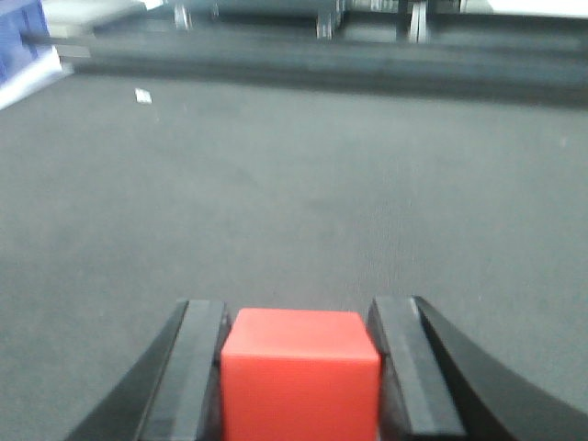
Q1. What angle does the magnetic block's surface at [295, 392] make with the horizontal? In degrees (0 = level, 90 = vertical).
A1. 64°

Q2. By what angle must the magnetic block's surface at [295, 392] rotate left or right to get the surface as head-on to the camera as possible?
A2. Turn it right by 1°

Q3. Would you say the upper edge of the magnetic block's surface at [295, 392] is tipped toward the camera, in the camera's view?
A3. Yes

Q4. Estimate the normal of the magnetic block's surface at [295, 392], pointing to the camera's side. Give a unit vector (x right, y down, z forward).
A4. x=-0.02, y=0.17, z=-0.98

